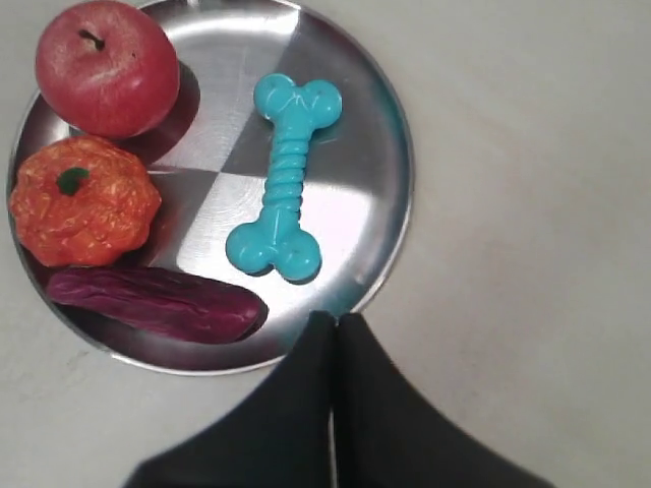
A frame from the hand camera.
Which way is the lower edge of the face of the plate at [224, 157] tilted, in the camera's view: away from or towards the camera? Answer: towards
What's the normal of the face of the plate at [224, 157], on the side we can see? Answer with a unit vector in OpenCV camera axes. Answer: x=-0.02, y=-0.16, z=-0.99
